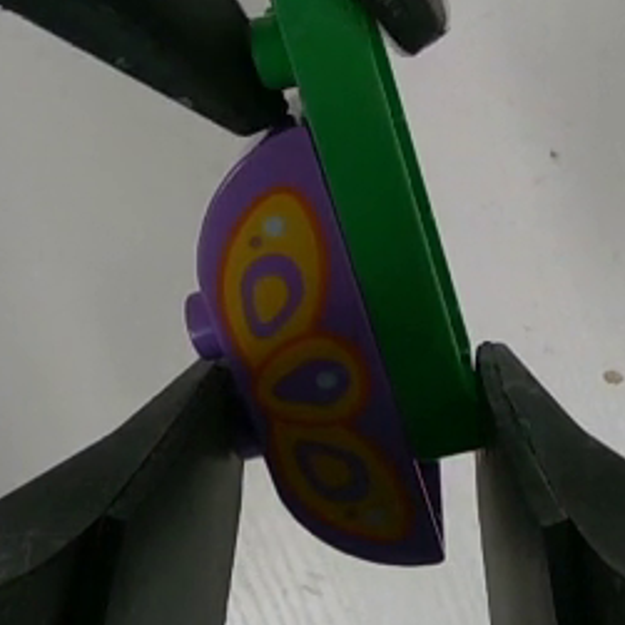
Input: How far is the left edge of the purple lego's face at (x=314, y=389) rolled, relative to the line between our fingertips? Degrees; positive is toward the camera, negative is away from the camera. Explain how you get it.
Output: Normal (right, down, forward): x=-0.11, y=0.39, z=-0.92
Line between the fingertips: x=1.00, y=-0.01, z=-0.09
Result: -1
